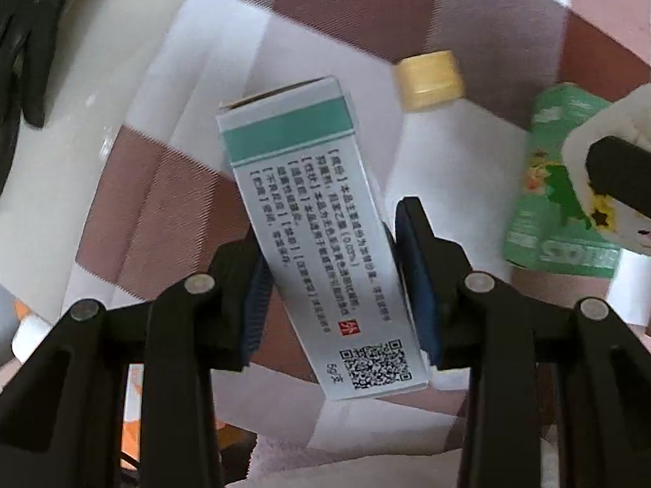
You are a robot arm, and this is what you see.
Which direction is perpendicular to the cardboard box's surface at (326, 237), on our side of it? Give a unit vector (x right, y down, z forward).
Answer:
(-0.11, 0.37, -0.92)
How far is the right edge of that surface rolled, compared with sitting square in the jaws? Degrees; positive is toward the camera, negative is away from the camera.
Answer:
5
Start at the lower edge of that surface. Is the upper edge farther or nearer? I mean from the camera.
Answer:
nearer
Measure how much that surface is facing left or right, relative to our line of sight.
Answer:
left by 7°
